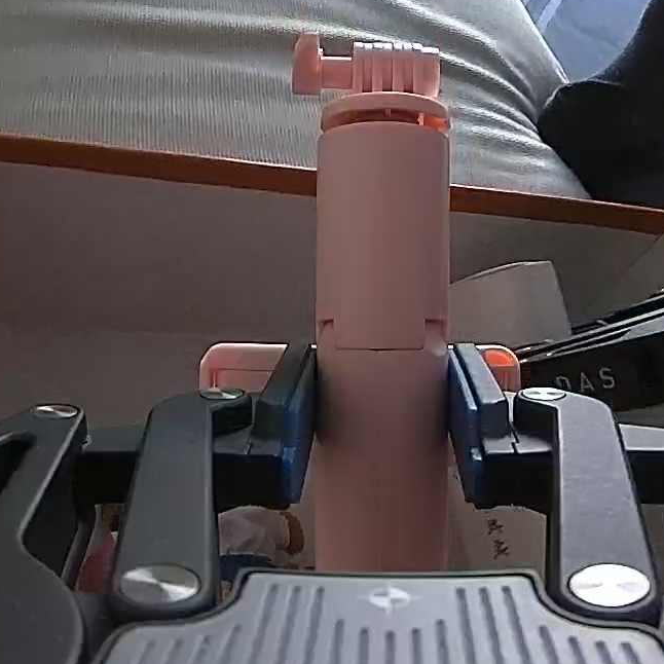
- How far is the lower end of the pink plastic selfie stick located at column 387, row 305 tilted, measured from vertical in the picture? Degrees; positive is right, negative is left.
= -1
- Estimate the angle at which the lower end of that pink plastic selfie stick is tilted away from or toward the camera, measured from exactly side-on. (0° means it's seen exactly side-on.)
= Away from the camera by 1°.
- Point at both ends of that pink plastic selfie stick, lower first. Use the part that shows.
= column 383, row 572 and column 390, row 36
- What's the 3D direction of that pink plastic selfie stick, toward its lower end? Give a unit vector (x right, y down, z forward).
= [-0.02, 1.00, 0.06]
